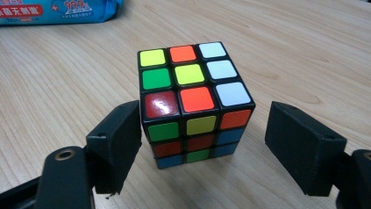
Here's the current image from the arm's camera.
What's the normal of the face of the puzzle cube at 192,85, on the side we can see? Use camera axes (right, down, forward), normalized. (-0.01, -0.61, -0.80)
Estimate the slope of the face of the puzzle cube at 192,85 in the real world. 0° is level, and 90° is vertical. 2 degrees
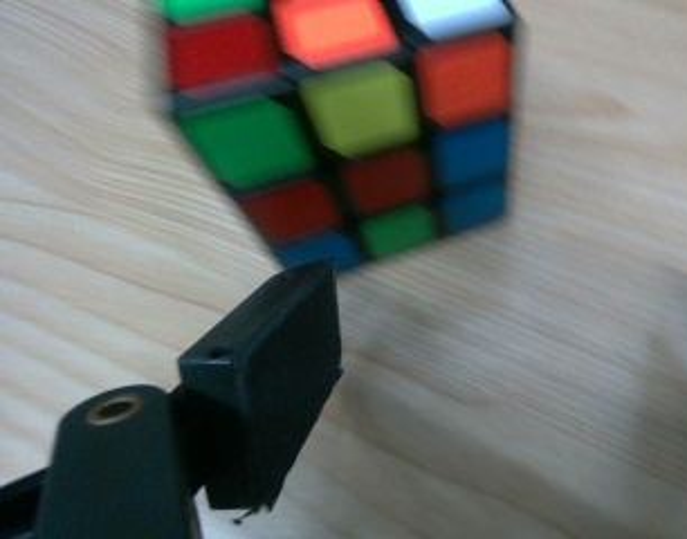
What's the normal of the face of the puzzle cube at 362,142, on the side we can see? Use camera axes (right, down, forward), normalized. (0.24, 0.81, -0.54)
